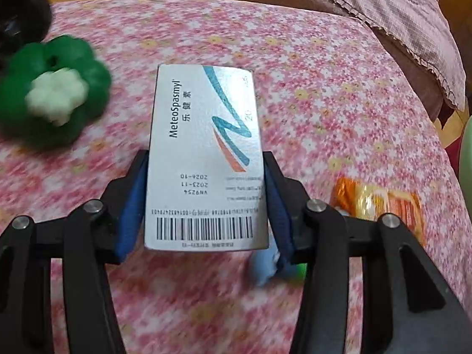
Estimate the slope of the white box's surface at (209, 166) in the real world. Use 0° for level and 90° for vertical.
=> 6°
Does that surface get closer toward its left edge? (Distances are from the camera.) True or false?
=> true
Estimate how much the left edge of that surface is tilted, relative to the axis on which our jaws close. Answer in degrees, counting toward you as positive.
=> 7
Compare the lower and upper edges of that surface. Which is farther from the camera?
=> upper
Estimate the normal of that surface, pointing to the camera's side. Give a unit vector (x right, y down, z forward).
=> x=0.23, y=-0.25, z=-0.94
